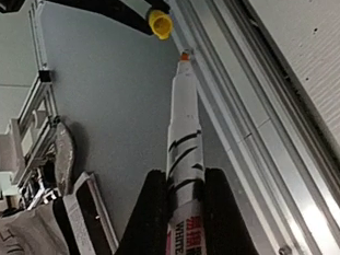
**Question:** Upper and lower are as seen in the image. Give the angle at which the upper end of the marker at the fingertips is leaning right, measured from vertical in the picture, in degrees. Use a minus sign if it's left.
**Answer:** 0

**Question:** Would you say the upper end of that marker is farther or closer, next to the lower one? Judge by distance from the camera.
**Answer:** farther

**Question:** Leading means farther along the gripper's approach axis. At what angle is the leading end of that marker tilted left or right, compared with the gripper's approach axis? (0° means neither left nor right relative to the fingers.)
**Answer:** 0 degrees

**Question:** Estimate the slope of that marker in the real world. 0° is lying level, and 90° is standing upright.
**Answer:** 31 degrees

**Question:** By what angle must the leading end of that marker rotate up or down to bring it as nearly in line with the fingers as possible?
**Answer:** turn it up by 3 degrees

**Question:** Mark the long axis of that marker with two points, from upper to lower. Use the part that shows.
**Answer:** (x=185, y=53) and (x=186, y=254)

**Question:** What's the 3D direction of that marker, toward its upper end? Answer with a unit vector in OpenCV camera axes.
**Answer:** x=0.03, y=-0.70, z=0.71

